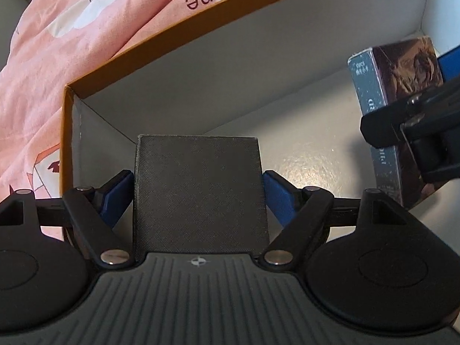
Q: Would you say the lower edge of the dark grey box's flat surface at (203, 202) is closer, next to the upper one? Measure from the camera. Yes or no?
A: yes
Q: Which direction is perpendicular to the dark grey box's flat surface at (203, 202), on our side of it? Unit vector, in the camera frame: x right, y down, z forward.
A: (0.12, -0.31, -0.94)
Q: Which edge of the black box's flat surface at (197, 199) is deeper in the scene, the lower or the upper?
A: the upper edge
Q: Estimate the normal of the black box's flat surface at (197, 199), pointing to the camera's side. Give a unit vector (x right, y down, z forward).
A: (0.12, -0.31, -0.94)
